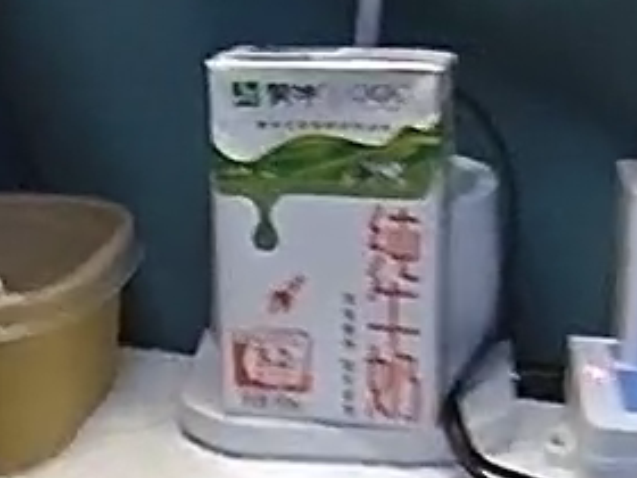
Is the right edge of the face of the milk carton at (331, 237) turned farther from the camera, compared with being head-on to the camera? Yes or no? no
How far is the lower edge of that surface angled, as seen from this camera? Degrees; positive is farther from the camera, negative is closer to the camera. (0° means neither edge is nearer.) 14
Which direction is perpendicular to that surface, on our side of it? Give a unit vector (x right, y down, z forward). [-0.18, 0.23, -0.95]
